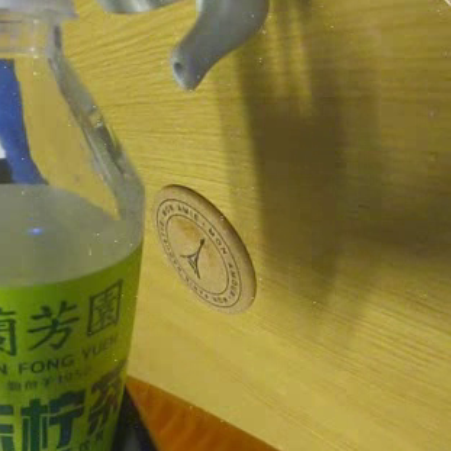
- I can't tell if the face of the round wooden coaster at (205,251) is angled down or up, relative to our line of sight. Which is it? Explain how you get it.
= Normal (right, down, forward): x=-0.70, y=0.49, z=-0.52
Result: Down
